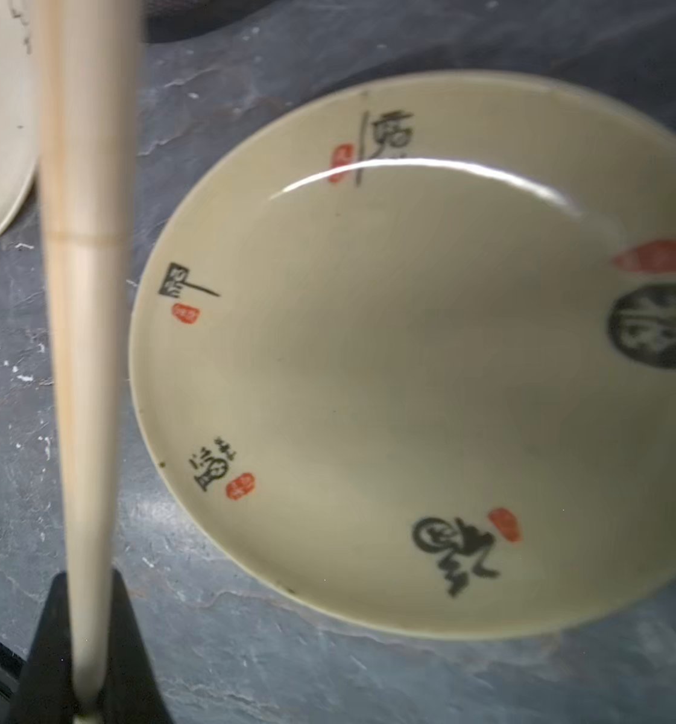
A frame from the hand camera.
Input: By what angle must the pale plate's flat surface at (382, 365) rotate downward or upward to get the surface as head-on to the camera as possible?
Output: turn it 6 degrees up
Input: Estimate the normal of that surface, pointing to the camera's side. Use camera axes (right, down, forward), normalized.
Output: x=-0.16, y=0.10, z=-0.98
